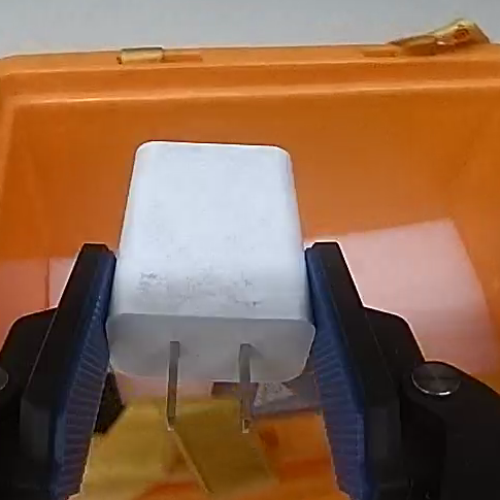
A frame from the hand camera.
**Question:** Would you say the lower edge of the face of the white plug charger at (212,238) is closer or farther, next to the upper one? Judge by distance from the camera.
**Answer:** Closer.

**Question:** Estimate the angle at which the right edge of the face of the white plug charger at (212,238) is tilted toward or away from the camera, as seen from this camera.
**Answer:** 2 deg away from the camera.

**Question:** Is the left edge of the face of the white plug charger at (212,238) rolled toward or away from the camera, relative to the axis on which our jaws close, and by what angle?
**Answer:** 0 deg.

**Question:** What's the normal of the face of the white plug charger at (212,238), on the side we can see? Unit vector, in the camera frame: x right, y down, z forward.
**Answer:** [0.07, -0.57, -0.82]

